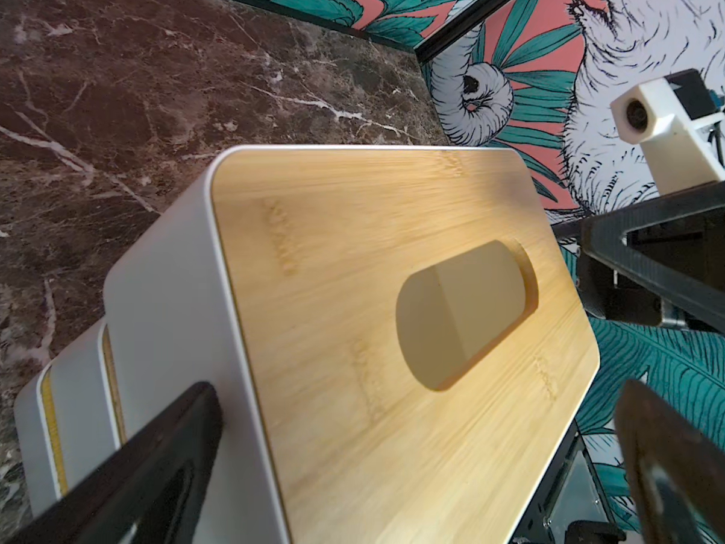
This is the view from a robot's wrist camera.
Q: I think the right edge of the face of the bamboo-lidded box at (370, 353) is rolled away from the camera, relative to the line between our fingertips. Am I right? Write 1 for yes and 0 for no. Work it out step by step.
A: Normal (right, down, forward): (0.64, -0.26, -0.72)
Line between the fingertips: (0.99, 0.01, -0.12)
Result: 1
